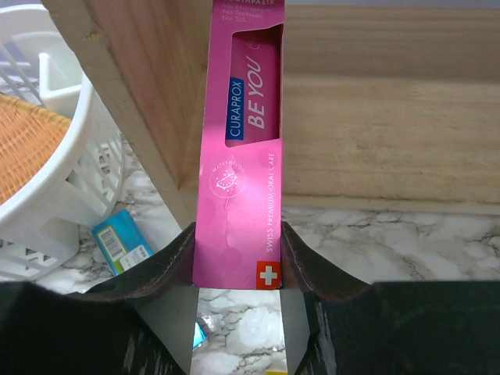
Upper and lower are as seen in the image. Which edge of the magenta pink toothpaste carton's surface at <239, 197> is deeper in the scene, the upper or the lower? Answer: the upper edge
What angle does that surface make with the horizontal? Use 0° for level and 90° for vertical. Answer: 16 degrees
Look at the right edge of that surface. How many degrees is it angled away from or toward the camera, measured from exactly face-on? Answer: away from the camera by 3 degrees
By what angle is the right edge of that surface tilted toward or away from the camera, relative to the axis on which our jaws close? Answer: away from the camera by 6 degrees
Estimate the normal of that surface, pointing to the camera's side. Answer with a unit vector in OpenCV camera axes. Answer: (0.09, -0.24, -0.97)
